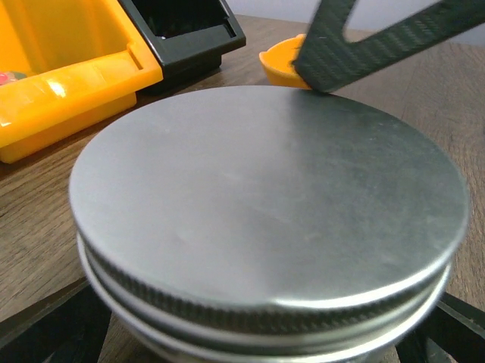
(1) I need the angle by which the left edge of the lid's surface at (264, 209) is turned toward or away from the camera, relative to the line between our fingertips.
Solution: 2 degrees toward
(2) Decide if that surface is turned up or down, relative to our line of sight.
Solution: up
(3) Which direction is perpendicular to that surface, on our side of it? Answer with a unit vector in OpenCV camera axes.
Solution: (0.01, -0.77, -0.64)
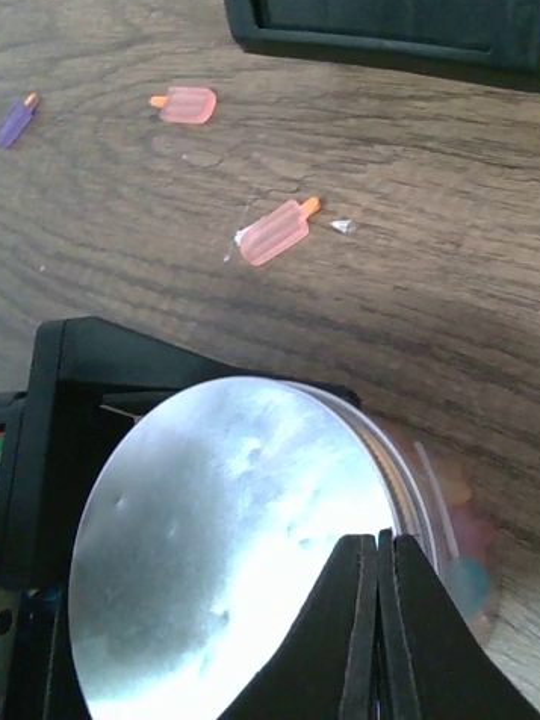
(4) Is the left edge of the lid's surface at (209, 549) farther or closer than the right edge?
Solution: farther
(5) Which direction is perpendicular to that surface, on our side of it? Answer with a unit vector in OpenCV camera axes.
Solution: (-0.54, -0.21, -0.81)
